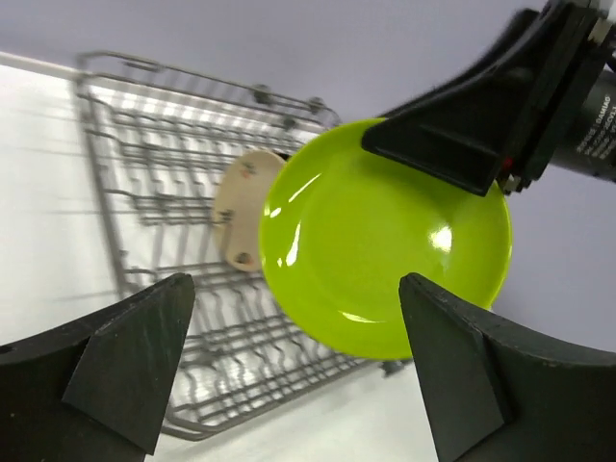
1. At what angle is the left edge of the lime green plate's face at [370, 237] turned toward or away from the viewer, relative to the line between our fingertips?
Away by 6 deg
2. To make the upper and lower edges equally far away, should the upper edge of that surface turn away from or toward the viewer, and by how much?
Turn it toward the viewer by 14 deg
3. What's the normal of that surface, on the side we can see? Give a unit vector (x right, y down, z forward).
x=-0.11, y=-0.26, z=-0.96
